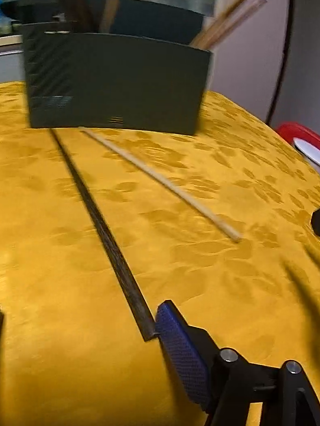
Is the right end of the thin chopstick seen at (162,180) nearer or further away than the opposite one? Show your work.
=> Ends: right (240,240); left (79,128)
Axis, left to right (right, down, forward): (0.72, 0.57, -0.40)
Result: Nearer.
